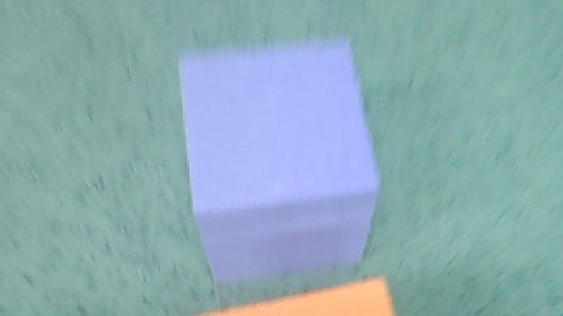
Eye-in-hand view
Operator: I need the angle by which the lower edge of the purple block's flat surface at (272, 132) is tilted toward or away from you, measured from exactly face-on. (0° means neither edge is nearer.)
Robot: 33° toward.
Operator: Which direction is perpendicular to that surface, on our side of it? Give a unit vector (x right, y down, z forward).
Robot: [-0.01, -0.51, -0.86]
